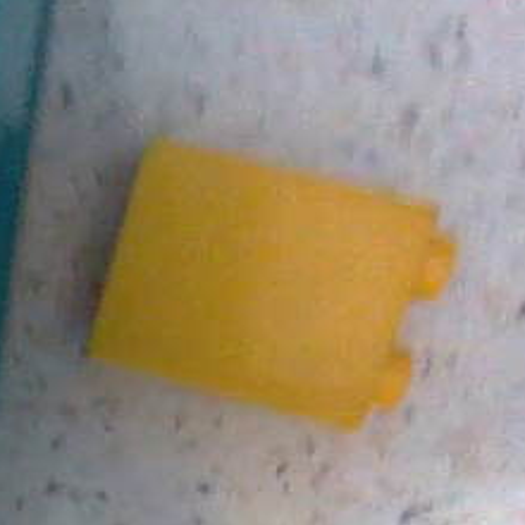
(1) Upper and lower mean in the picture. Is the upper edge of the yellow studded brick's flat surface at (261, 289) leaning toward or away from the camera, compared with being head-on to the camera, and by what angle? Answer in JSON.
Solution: {"direction": "toward", "degrees": 5}
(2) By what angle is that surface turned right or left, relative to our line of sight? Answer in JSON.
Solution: {"direction": "right", "degrees": 6}
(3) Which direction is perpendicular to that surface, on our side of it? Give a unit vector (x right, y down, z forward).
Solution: x=0.10, y=0.06, z=-0.99
